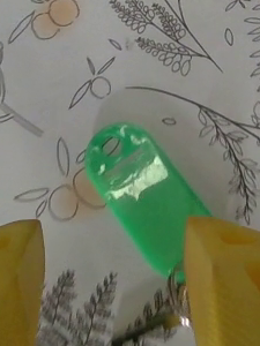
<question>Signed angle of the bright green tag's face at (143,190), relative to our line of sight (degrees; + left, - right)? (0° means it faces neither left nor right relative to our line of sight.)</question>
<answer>5</answer>
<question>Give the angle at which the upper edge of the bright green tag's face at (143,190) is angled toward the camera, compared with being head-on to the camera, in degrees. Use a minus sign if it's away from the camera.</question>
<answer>-4</answer>
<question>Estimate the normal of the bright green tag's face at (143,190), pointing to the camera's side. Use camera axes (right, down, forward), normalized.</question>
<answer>(-0.12, -0.10, -0.99)</answer>
